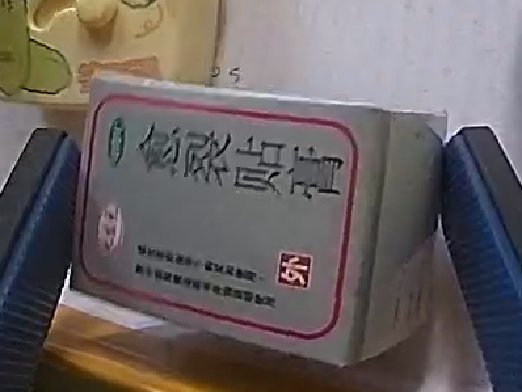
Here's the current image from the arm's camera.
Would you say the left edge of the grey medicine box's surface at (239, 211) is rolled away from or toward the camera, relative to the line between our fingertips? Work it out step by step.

Normal (right, down, forward): x=-0.40, y=0.10, z=-0.91
Line between the fingertips: x=1.00, y=0.00, z=0.01
Result: Away

